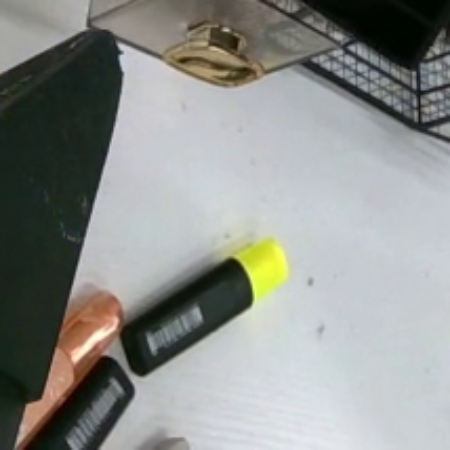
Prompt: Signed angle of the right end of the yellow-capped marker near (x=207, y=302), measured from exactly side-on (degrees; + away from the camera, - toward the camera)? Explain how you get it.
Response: Ends: right (x=284, y=252); left (x=125, y=356)
Axis, left to right (right, down, forward): (0.65, -0.34, 0.67)
Result: 40

